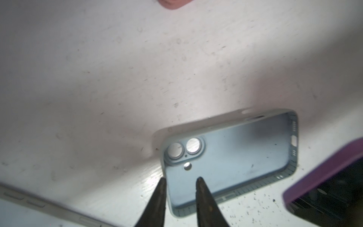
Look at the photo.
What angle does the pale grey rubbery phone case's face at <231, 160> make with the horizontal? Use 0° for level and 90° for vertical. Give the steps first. Normal (right, down, forward): [0.23, 0.16, -0.96]
Up: [0.24, 0.17, -0.96]
Result: 1°.
